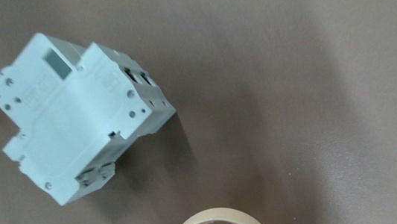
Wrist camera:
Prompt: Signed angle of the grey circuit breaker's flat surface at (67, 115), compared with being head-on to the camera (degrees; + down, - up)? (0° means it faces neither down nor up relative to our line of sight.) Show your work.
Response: Normal (right, down, forward): [-0.25, 0.01, -0.97]
Result: 3

